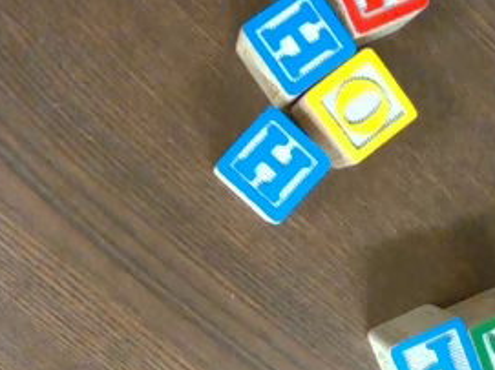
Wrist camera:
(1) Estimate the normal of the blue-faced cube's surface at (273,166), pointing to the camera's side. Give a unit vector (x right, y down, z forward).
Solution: (0.09, -0.02, -1.00)
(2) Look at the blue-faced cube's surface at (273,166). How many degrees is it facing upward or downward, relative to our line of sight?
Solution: Upward by 3°
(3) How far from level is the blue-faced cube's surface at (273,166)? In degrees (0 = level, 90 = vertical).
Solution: 1°
